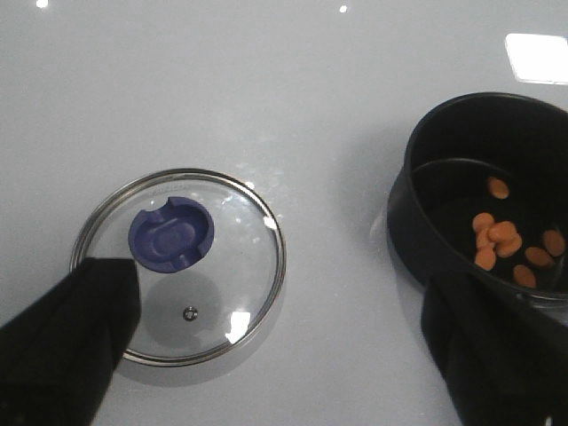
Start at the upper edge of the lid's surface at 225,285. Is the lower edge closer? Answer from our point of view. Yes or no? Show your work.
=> Normal (right, down, forward): x=0.04, y=-0.46, z=-0.89
Result: yes
